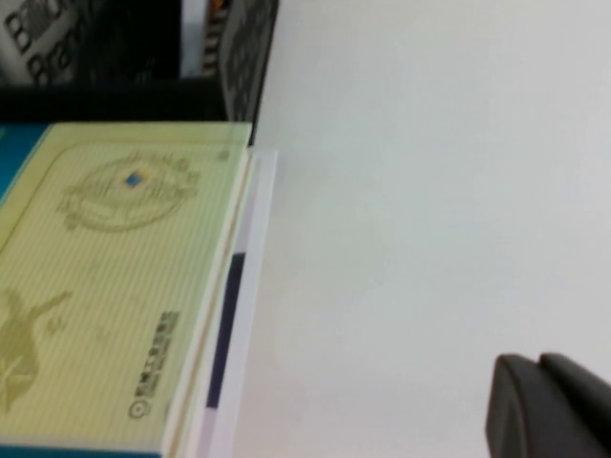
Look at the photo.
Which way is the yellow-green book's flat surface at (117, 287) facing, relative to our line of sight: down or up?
up
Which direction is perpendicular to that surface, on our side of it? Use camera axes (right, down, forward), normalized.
x=-0.03, y=-0.68, z=-0.74
